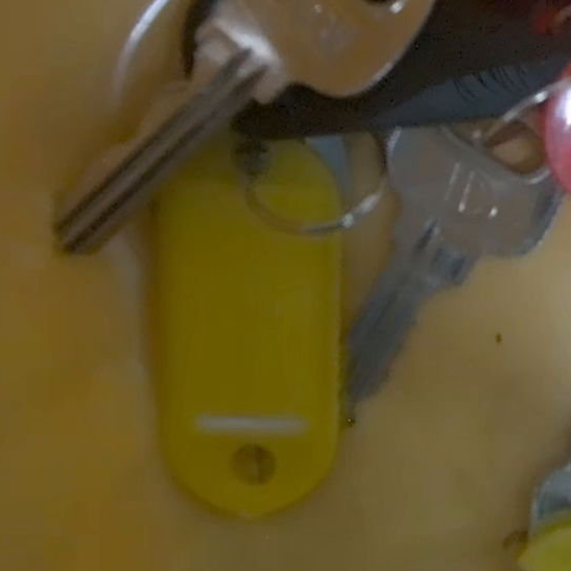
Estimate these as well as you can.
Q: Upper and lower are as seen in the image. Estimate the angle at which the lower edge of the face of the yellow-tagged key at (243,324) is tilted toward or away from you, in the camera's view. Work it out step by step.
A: Normal (right, down, forward): (-0.07, 0.22, -0.97)
Result: Away from me by 16 degrees
